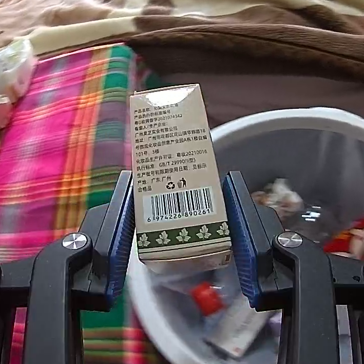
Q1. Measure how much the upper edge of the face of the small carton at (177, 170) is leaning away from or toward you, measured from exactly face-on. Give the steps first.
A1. Normal (right, down, forward): x=-0.09, y=-0.41, z=-0.91
Result: away by 26 deg

